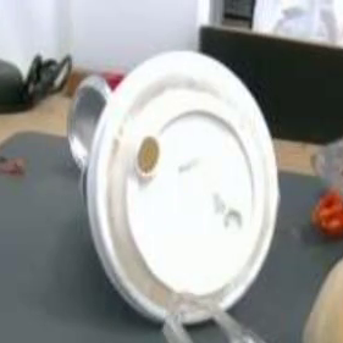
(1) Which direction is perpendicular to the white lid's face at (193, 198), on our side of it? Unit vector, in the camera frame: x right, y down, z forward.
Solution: [0.34, -0.12, -0.93]
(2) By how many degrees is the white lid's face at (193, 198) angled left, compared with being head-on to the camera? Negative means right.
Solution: -22
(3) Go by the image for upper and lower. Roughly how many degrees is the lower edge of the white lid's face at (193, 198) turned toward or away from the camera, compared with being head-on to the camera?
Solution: toward by 5 deg
